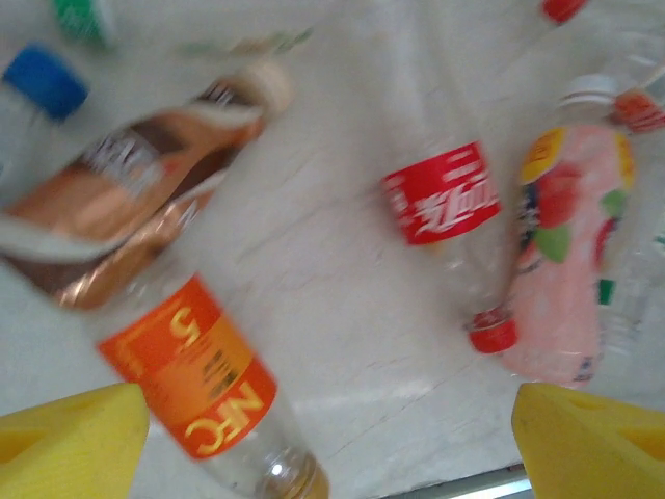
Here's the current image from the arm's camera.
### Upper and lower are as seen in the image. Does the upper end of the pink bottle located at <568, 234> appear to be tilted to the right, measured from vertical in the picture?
Yes.

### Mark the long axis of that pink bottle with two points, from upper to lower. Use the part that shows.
<599, 74> and <539, 380>

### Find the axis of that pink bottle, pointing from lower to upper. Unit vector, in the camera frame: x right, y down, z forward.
[0.20, -0.98, 0.01]

